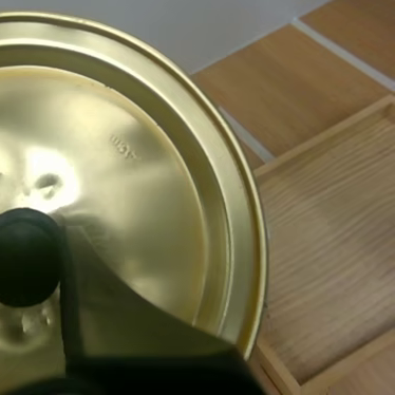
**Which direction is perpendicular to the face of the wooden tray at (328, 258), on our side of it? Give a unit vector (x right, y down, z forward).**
[0.08, -0.45, -0.89]

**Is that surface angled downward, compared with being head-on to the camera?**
no

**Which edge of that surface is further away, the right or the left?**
right

